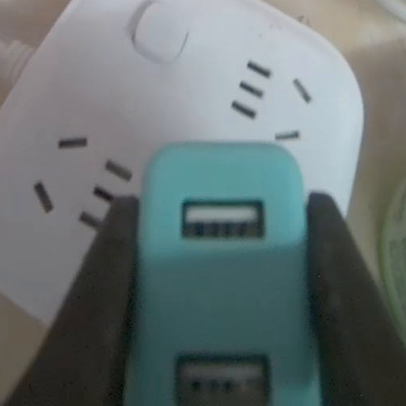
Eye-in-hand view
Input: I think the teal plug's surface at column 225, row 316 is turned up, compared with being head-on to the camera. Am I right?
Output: no
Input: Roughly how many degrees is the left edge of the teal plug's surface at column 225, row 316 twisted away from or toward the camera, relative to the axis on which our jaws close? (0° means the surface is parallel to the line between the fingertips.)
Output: 0°
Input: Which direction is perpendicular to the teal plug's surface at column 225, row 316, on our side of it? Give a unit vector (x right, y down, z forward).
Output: [-0.02, 0.11, -0.99]
